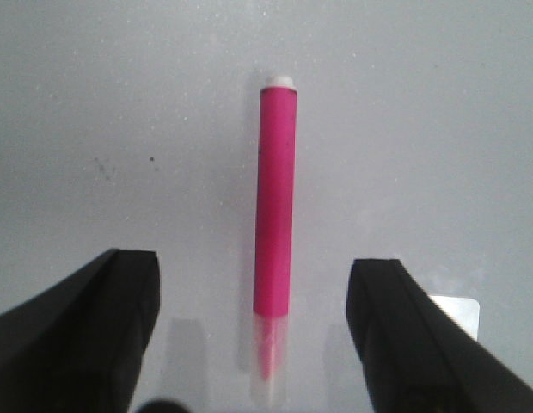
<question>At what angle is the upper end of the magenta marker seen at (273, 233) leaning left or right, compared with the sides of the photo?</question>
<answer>2 degrees right</answer>
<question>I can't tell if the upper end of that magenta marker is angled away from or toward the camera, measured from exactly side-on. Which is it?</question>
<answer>Toward</answer>
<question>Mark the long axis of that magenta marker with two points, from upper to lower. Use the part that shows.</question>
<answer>(279, 76) and (266, 405)</answer>
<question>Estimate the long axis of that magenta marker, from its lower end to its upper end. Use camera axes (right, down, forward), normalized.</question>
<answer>[0.04, -0.99, -0.10]</answer>
